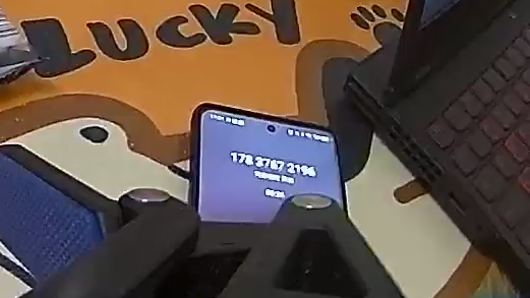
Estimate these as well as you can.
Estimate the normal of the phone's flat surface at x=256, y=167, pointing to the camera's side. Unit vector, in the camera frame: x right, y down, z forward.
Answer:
x=0.37, y=-0.65, z=-0.67
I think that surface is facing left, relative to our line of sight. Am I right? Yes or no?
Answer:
No
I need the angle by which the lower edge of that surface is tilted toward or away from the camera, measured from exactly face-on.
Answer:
43° toward
